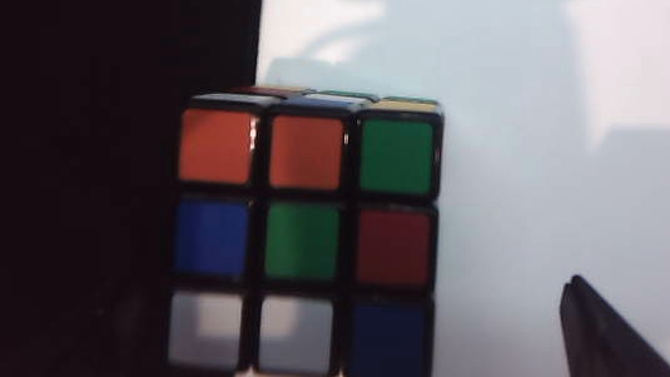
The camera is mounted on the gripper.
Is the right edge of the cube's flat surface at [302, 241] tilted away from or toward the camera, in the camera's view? Toward.
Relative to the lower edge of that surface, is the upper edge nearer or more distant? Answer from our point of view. Nearer.
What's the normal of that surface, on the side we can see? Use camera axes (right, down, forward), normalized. (-0.16, 0.18, -0.97)
